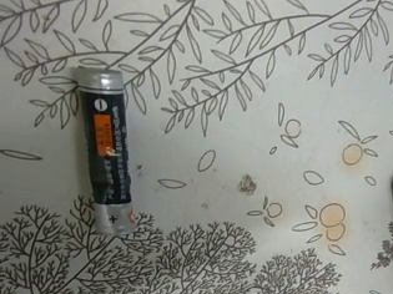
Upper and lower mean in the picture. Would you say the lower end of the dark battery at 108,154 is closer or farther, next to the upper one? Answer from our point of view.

farther

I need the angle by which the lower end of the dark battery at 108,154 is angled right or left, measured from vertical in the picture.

6 degrees right

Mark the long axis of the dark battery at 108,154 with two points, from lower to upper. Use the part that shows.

116,234 and 99,69

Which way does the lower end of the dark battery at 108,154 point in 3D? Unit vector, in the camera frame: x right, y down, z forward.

(-0.02, 0.97, 0.23)

